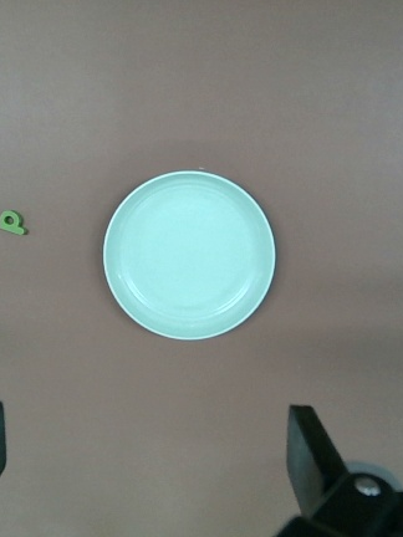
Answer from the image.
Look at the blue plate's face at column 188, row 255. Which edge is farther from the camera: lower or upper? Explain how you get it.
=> Normal (right, down, forward): [0.01, 0.21, -0.98]
Result: Lower.
